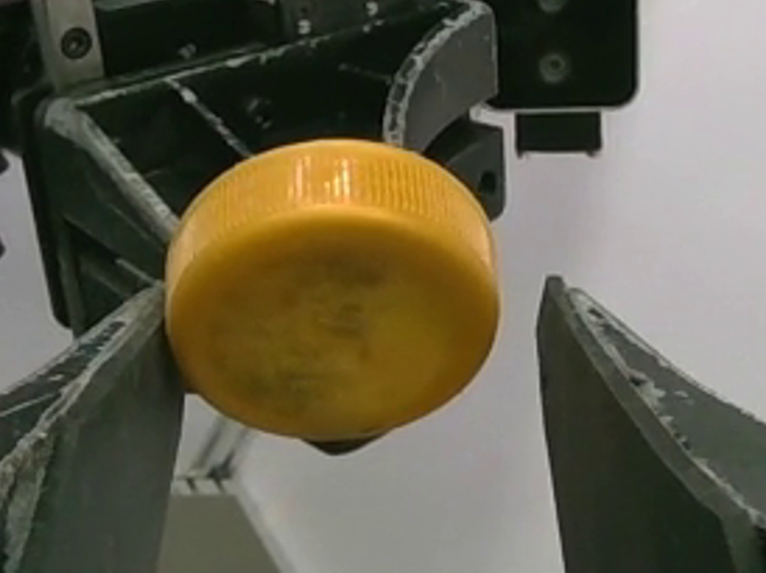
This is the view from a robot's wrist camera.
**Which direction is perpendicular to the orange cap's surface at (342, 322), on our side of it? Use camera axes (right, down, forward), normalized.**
(0.05, 0.60, -0.80)

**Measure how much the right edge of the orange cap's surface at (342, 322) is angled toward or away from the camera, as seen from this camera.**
2 degrees away from the camera

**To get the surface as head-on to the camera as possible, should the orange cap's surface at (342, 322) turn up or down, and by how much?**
turn it 39 degrees up

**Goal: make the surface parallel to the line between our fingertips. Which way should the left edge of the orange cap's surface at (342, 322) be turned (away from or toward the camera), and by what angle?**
turn it 3 degrees away from the camera

